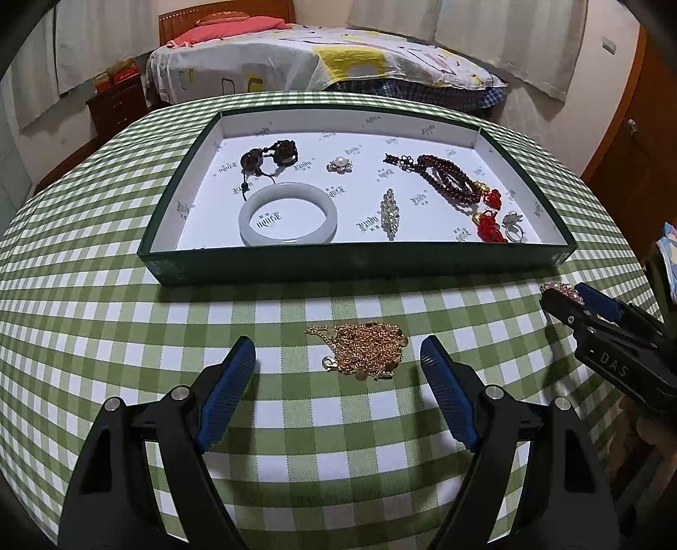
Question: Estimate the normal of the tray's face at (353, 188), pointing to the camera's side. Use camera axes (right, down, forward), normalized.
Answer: [0.08, -0.55, -0.83]

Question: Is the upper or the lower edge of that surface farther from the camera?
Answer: Upper.

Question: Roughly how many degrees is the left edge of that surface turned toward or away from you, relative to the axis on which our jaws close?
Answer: 4° toward.

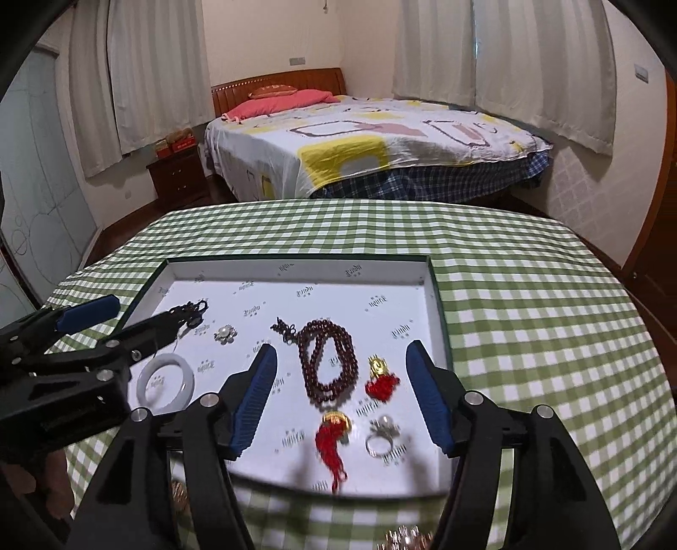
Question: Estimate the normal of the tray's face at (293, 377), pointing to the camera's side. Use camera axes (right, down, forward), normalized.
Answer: [-0.09, -0.75, -0.66]

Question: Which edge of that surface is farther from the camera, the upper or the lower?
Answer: Upper.

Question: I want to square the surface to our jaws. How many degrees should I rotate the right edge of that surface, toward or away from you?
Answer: Turn it 5° away from me.

